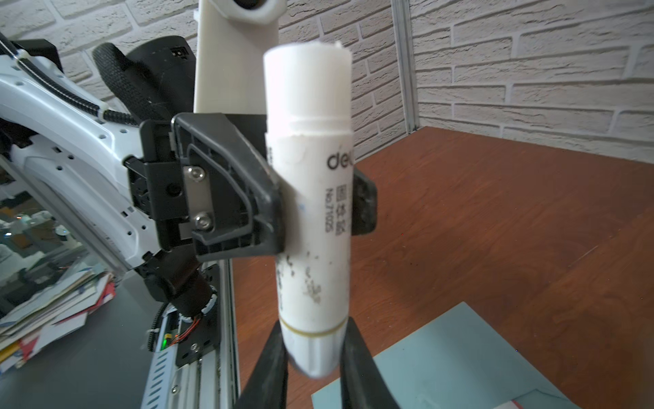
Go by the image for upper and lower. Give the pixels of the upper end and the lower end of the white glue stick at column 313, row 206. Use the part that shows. column 304, row 42 and column 322, row 377
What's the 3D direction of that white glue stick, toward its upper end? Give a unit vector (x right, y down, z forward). (-0.04, -0.96, -0.28)
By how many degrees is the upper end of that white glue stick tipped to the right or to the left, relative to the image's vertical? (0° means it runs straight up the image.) left by 3 degrees
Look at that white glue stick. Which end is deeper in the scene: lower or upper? lower
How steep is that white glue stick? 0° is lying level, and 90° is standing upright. 69 degrees
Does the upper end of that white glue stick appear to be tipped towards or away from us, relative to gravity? away
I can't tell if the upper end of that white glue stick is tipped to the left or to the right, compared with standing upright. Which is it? right
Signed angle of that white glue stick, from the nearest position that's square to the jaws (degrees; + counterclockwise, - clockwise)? 3
